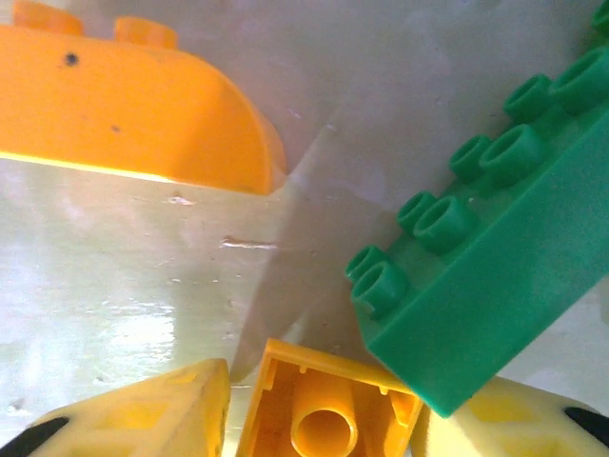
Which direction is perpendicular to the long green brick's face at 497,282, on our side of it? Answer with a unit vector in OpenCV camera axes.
x=-0.02, y=0.16, z=-0.99
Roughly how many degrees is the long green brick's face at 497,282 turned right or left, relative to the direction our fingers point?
0°
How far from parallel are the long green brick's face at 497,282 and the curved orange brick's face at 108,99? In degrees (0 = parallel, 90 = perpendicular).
2°
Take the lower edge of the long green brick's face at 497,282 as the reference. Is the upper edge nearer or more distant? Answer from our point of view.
nearer
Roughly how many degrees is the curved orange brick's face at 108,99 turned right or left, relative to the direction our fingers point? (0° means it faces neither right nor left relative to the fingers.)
left by 1°
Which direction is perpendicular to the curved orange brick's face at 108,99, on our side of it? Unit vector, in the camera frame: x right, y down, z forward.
x=-0.03, y=0.12, z=-0.99
